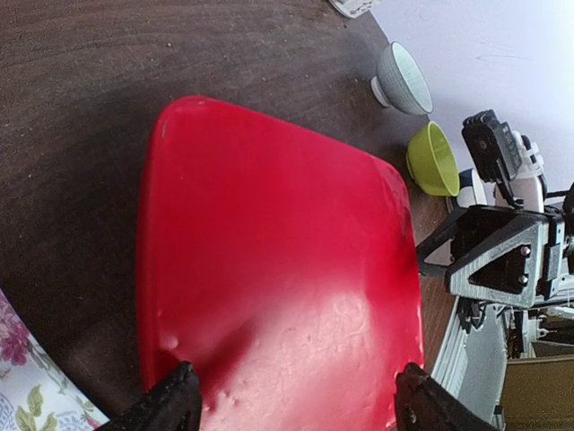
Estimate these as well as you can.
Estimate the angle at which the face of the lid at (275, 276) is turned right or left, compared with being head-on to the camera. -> Right by 35°
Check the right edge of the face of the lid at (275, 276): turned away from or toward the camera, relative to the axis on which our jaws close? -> Away from the camera
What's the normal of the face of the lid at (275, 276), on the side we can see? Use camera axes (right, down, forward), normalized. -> x=0.60, y=-0.23, z=-0.77
